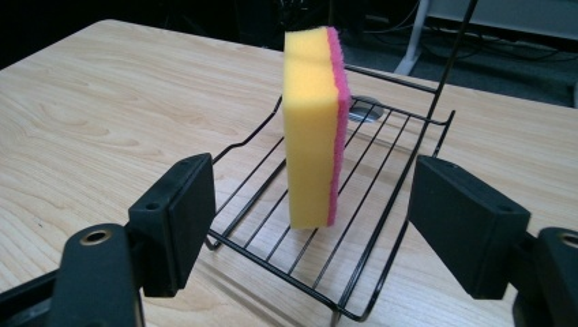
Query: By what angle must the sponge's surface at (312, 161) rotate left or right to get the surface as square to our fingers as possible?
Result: 0 degrees
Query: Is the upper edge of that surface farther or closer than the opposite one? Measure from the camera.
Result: closer
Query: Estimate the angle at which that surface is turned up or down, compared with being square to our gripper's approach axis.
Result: 30 degrees down
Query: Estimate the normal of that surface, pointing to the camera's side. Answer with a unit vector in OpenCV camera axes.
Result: x=0.01, y=0.74, z=-0.67
